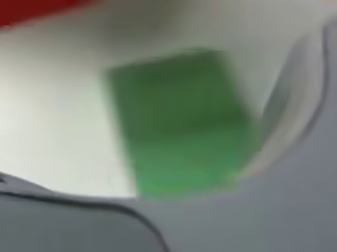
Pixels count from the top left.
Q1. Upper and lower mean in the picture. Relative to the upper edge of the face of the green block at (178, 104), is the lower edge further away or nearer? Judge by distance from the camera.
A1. nearer

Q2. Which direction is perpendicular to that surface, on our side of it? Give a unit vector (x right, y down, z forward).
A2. (-0.10, -0.69, -0.71)

